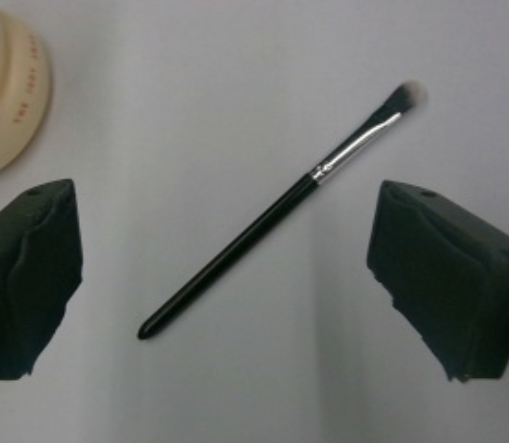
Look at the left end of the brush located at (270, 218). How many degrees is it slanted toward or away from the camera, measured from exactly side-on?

1° away from the camera

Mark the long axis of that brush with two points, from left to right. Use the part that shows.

(138, 338) and (418, 84)

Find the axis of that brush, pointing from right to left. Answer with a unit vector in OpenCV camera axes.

x=-0.74, y=0.68, z=0.05

